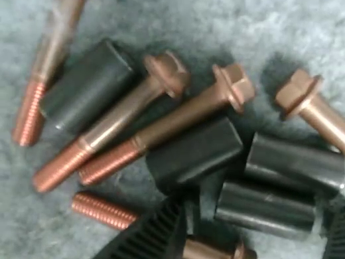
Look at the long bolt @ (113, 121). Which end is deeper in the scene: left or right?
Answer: The left end
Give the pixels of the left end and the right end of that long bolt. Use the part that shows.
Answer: (37, 190) and (180, 61)
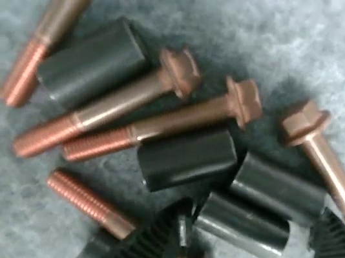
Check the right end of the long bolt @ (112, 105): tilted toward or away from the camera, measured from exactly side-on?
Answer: Toward
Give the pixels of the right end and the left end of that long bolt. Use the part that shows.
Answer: (196, 65) and (15, 152)
